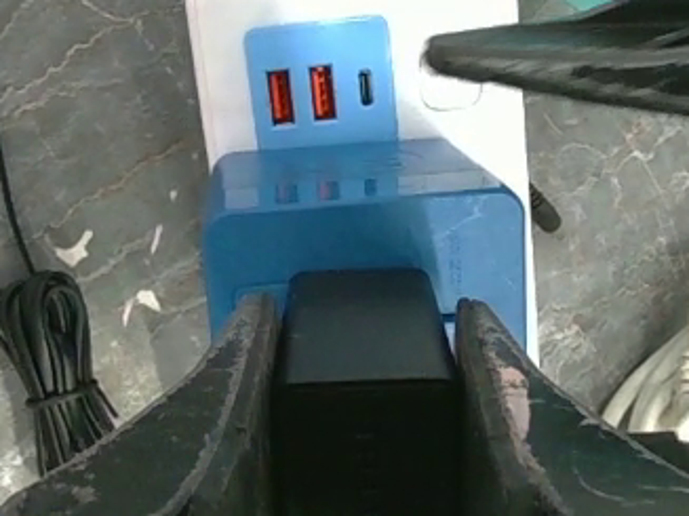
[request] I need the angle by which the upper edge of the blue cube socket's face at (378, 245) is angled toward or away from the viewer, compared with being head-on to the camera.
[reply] 12° toward the viewer
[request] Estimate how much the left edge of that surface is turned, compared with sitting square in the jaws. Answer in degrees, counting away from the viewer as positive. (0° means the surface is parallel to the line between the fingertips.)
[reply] -9
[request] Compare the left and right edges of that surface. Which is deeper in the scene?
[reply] the right edge
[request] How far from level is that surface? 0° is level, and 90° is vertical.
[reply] 24°
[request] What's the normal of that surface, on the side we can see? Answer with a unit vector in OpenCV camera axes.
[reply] x=0.12, y=0.22, z=-0.97
